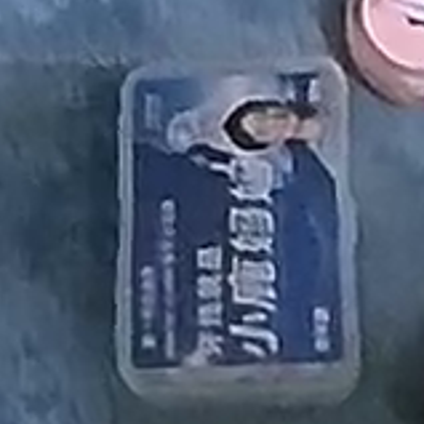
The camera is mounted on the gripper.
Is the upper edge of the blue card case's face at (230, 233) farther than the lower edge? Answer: Yes.
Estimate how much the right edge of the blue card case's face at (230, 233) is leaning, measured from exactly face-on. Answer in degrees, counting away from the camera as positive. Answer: -6
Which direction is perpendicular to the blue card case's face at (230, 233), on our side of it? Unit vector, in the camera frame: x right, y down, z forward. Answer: x=-0.11, y=-0.32, z=-0.94
